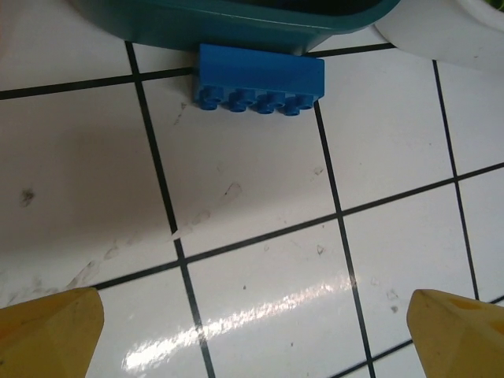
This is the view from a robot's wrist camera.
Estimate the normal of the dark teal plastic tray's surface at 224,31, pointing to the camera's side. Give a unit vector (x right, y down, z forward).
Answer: [-0.05, 0.99, 0.16]
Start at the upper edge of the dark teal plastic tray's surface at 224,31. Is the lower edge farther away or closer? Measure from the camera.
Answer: Farther away
